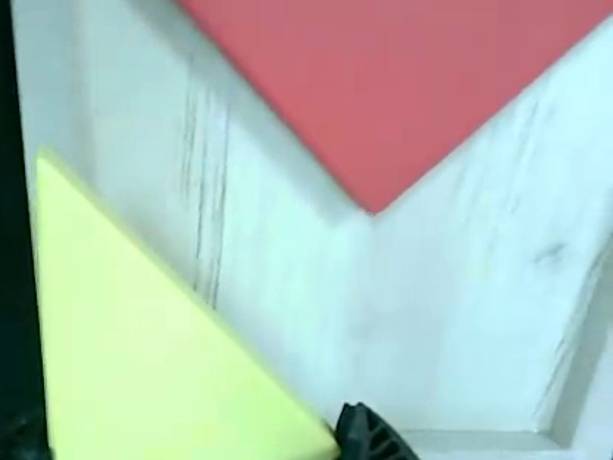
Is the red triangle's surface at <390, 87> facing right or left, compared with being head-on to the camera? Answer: Right
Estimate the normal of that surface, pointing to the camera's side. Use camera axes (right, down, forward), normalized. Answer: [0.23, 0.29, -0.93]
